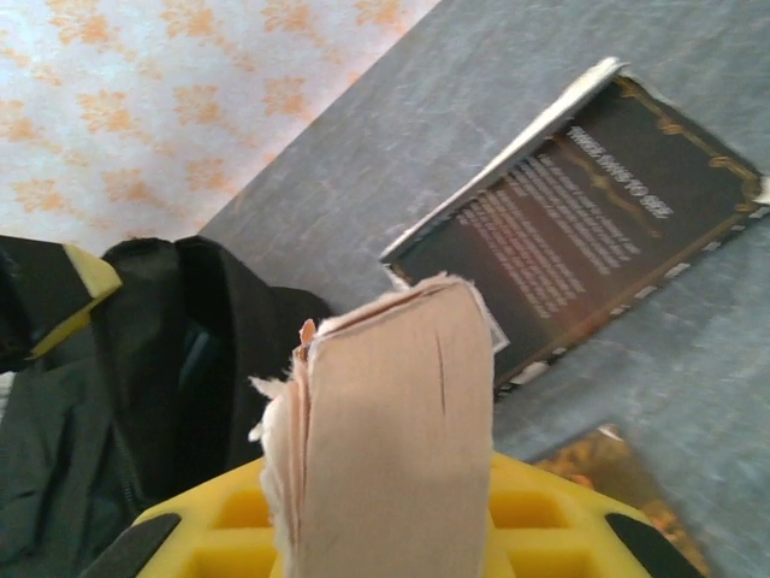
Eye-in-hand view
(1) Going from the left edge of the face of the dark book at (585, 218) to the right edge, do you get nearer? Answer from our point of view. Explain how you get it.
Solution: Normal (right, down, forward): [-0.57, -0.27, -0.77]
Result: Yes.
